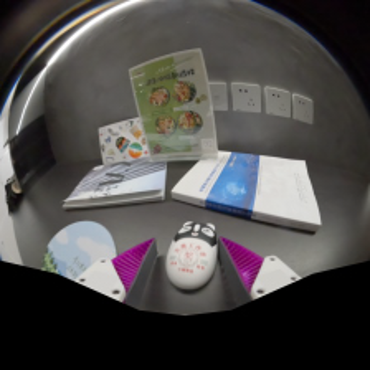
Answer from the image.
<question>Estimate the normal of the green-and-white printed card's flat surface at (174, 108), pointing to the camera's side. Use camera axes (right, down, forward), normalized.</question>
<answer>(-0.26, 0.56, -0.78)</answer>
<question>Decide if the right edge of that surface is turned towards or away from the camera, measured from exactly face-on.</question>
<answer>towards</answer>
